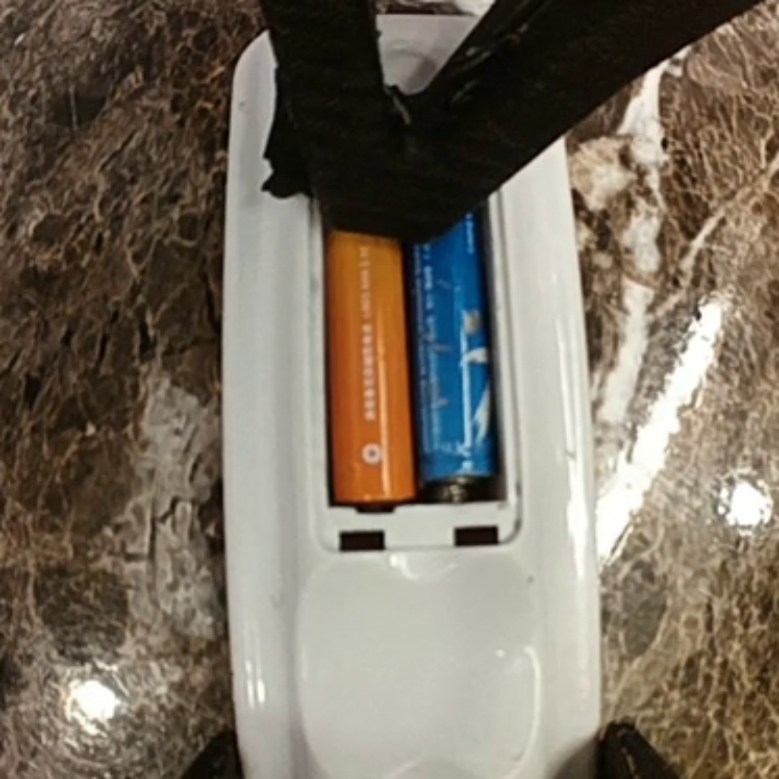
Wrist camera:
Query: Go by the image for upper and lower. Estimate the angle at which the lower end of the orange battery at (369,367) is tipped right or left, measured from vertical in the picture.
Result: right by 2 degrees
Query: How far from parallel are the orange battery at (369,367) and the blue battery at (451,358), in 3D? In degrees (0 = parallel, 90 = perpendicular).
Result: 1 degree
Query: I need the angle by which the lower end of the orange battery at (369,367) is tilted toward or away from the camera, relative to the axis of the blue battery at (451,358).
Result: toward by 1 degree
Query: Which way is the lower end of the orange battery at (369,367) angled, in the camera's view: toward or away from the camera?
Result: toward
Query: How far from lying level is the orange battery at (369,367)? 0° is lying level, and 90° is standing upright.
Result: 1 degree
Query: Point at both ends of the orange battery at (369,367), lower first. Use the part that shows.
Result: (374,504) and (365,231)
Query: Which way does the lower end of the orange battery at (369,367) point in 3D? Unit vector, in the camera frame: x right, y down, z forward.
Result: (0.04, 0.99, -0.15)
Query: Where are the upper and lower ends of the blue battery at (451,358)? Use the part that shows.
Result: (441,216) and (459,501)
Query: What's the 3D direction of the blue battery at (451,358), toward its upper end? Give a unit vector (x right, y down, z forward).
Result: (-0.05, -0.99, 0.15)
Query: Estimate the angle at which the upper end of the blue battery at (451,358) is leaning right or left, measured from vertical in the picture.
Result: left by 4 degrees
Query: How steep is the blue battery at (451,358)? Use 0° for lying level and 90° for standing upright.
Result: 0 degrees
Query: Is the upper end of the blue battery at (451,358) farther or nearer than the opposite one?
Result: farther
